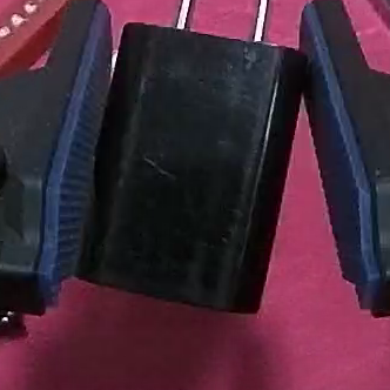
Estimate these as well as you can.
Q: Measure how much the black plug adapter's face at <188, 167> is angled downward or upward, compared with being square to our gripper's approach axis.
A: up by 43 degrees
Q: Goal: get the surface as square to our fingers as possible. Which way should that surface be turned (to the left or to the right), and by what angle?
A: turn it right by 6 degrees
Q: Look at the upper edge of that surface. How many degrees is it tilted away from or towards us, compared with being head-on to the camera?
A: away by 3 degrees
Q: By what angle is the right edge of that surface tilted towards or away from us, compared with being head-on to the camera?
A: towards by 5 degrees
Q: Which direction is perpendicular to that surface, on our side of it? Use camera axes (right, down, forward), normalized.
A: x=-0.08, y=-0.01, z=-1.00
